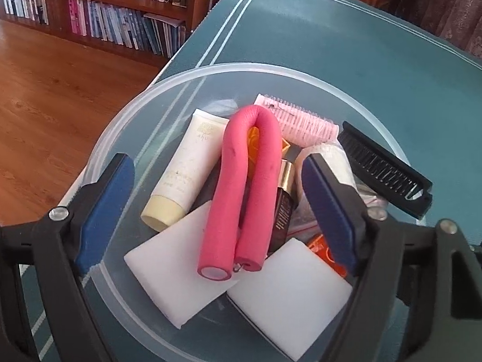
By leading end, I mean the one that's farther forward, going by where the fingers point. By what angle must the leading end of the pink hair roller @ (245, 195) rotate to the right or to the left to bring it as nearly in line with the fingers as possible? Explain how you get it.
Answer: Ends: upper (257, 105); lower (229, 283)
Axis, lower to upper (right, down, forward): (0.13, -0.80, 0.59)
Fingers: (-0.09, -0.58, 0.81)
Result: Turn it left by 12 degrees
